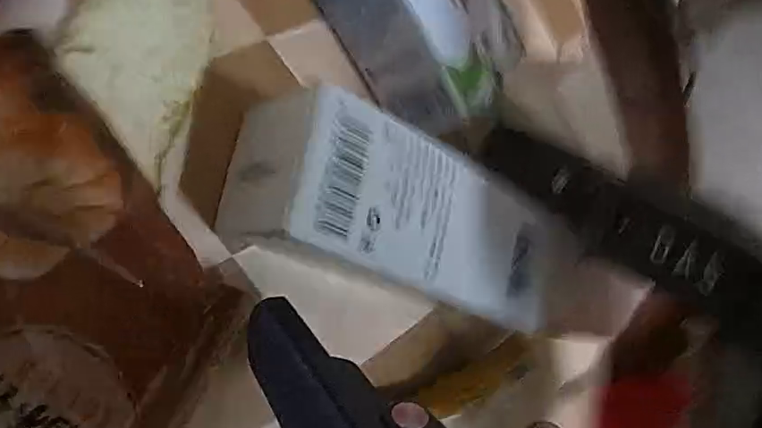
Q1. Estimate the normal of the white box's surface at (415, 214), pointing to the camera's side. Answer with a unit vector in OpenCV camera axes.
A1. (0.64, -0.04, -0.76)

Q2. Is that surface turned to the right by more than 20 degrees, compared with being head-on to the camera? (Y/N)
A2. Y

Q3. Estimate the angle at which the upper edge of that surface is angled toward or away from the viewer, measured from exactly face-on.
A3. 3 degrees away from the viewer

